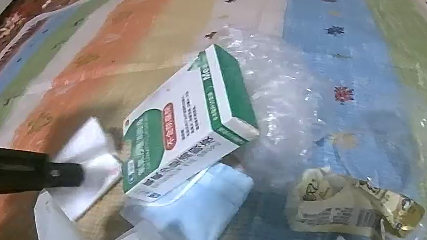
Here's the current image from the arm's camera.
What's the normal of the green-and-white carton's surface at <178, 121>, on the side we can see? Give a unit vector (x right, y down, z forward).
(-0.66, -0.41, -0.63)
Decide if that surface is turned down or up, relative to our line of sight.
Up
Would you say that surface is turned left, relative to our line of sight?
Yes
